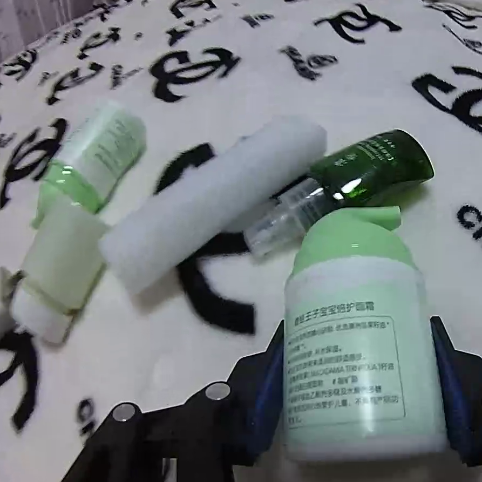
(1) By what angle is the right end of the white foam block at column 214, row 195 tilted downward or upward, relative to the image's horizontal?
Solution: up by 35 degrees
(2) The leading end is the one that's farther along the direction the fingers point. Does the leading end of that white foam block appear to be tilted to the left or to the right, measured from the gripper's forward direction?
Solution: right
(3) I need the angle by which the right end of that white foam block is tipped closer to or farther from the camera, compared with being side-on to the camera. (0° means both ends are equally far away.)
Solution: farther by 7 degrees
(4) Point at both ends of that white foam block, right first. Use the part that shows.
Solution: column 322, row 126 and column 114, row 274
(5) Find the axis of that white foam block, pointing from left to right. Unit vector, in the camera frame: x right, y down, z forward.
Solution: [0.80, -0.59, 0.10]
